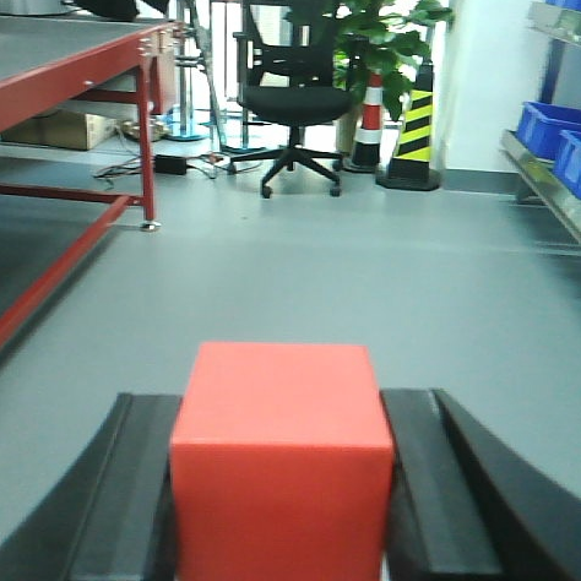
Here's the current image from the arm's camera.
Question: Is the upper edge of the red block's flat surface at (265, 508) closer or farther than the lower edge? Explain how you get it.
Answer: Normal (right, down, forward): x=0.02, y=0.35, z=-0.94
Result: Closer

